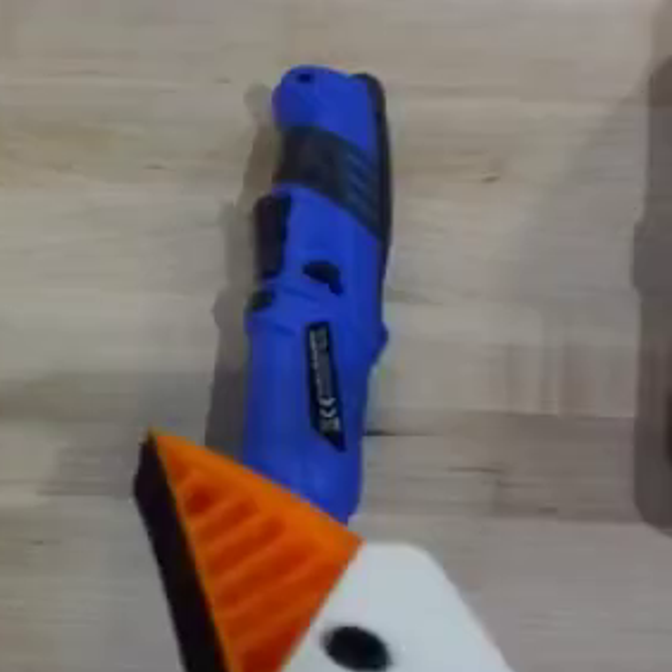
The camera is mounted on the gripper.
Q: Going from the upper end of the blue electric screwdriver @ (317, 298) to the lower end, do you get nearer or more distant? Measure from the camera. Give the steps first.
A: Ends: lower (292, 515); upper (344, 64)
Axis, upper to lower (right, down, forward): [-0.08, 0.97, -0.24]
Result: nearer
